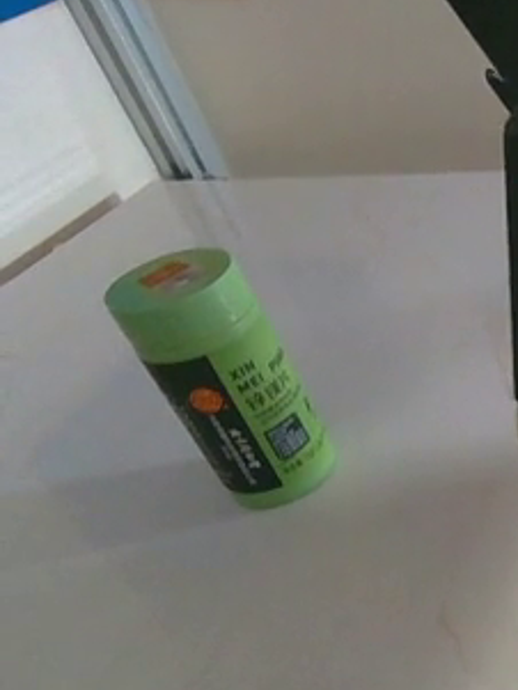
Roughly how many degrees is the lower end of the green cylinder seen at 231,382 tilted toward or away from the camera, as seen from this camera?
27 degrees away

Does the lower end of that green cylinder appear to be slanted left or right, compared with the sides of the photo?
right

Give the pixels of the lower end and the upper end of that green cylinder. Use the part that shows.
298,497 and 159,258

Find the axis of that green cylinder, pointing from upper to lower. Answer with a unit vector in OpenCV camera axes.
x=0.38, y=0.82, z=0.43

